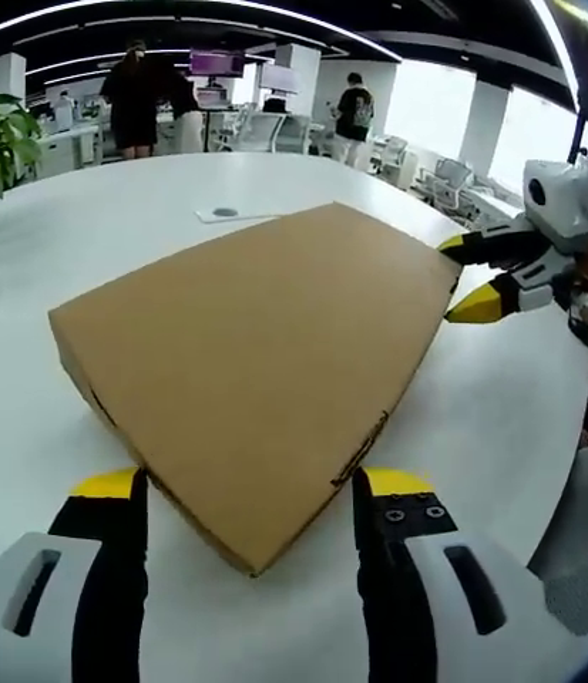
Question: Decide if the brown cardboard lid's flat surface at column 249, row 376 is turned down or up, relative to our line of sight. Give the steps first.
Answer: Normal (right, down, forward): [0.21, -0.67, -0.71]
Result: up

